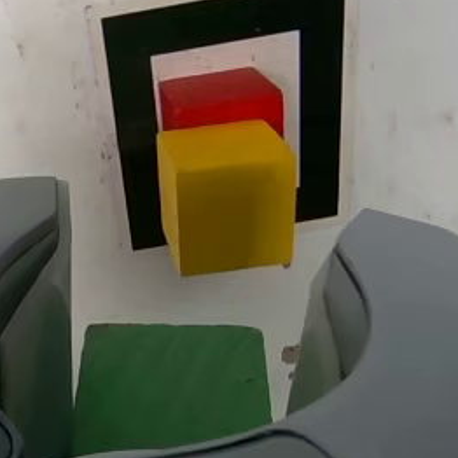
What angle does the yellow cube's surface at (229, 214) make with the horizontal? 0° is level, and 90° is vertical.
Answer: 0 deg
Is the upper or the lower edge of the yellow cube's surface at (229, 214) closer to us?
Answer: upper
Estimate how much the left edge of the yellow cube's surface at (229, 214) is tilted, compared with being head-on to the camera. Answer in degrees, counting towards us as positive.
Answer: 16
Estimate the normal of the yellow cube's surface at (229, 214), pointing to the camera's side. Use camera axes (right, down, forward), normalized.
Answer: [0.25, 0.44, -0.87]
